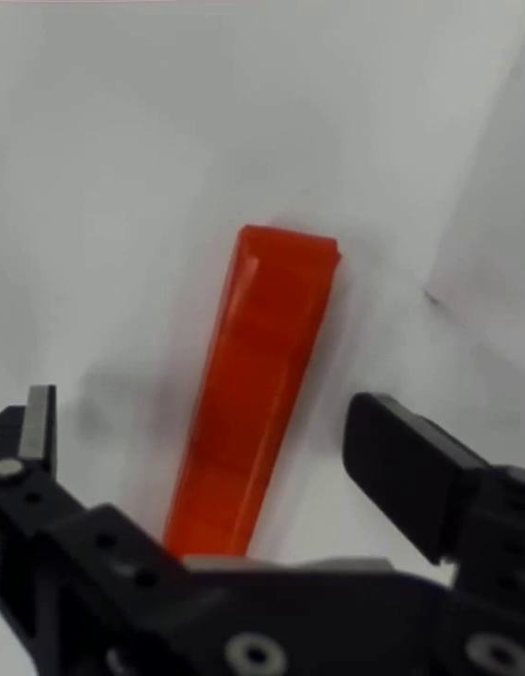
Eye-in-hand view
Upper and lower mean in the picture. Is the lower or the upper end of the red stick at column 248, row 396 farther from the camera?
The lower end
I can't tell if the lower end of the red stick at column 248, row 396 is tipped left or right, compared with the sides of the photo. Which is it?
Left
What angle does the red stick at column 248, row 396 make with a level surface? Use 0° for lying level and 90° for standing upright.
1°
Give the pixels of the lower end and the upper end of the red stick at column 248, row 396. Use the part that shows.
column 198, row 563 and column 297, row 230
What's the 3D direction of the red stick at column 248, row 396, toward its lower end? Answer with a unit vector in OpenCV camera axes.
x=-0.26, y=0.91, z=0.32
